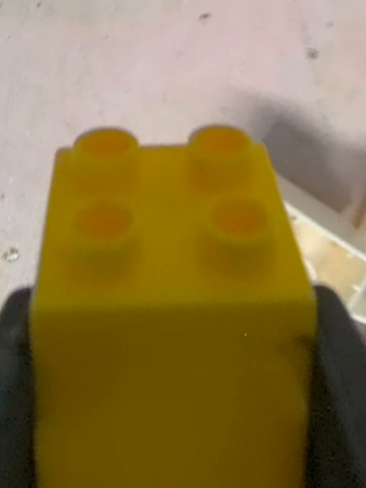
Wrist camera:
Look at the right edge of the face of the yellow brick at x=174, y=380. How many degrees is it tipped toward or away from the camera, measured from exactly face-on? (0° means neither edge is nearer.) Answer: away by 4°
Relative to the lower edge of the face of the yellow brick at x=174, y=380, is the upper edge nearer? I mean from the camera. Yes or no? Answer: yes
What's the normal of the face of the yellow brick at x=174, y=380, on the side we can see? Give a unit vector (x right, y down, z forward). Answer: x=0.06, y=0.57, z=-0.82
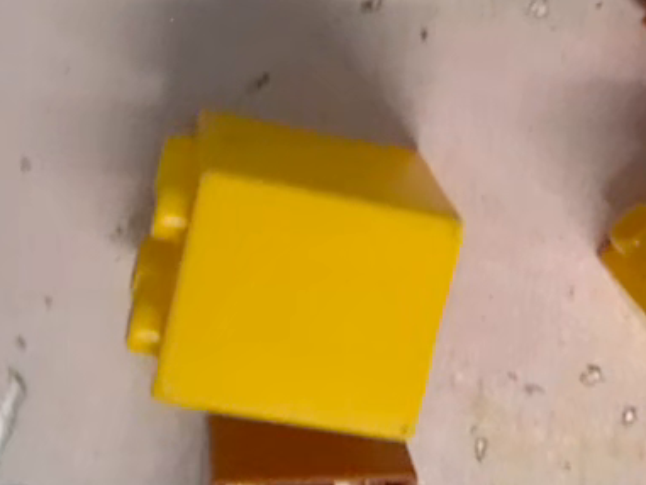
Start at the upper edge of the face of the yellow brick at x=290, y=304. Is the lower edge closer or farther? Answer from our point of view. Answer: farther
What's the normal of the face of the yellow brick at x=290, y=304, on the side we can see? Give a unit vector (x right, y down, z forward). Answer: x=0.12, y=0.36, z=-0.92
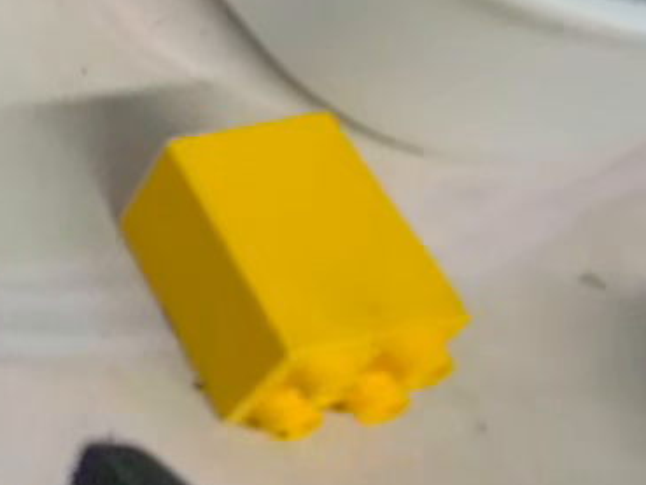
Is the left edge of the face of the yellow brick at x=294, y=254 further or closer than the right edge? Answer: closer
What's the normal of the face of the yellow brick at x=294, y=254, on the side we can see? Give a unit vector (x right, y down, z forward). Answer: x=0.37, y=-0.46, z=-0.81
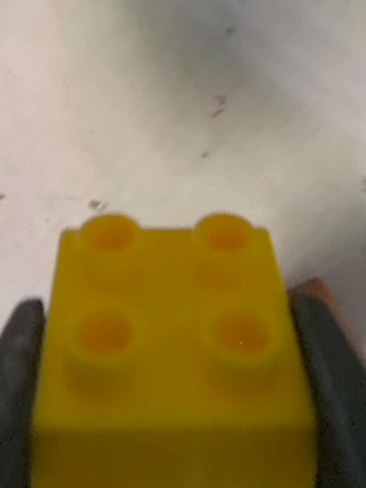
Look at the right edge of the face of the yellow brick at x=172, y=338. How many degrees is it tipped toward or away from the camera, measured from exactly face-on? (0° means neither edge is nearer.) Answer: toward by 3°
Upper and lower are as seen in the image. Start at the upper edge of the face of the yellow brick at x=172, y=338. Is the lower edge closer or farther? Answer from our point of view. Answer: closer
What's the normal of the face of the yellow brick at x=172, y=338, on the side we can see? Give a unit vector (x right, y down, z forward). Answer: x=-0.04, y=-0.71, z=-0.71
